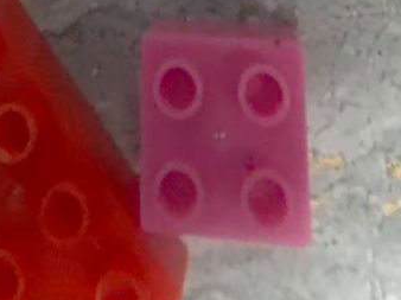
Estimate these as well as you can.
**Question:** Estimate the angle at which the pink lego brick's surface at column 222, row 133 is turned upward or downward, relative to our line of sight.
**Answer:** down by 14°

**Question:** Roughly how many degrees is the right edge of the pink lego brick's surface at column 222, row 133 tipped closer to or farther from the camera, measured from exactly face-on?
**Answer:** closer by 3°

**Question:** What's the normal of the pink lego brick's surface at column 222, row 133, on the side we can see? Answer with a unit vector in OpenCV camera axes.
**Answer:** [-0.07, 0.26, -0.96]

